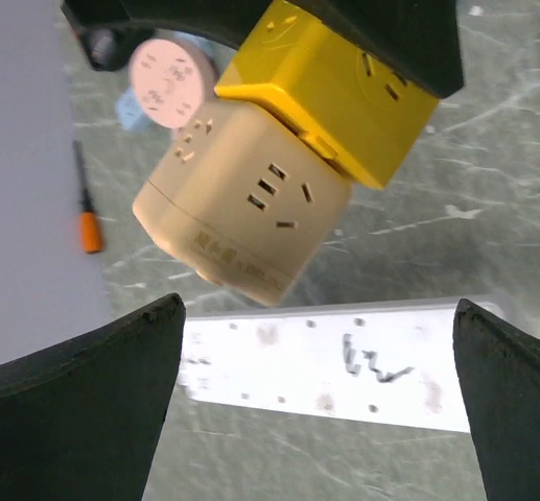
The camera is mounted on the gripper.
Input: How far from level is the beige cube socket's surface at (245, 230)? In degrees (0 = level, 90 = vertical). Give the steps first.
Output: Normal (right, down, forward): (0.38, 0.27, -0.89)
Up: (-0.63, 0.10, -0.77)
Result: 62°.
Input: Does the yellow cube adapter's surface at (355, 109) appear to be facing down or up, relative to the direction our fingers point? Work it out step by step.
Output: Normal (right, down, forward): (0.45, 0.29, -0.85)
Fingers: (0.10, -0.77, 0.63)
Result: Up.
